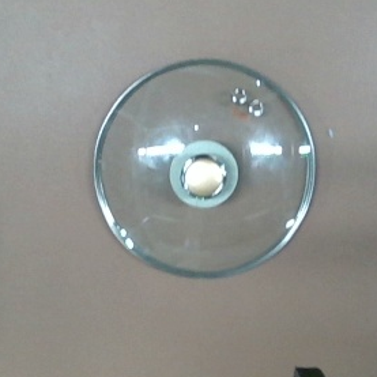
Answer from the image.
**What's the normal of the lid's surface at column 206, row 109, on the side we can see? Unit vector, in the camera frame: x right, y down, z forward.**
[-0.01, 0.14, -0.99]

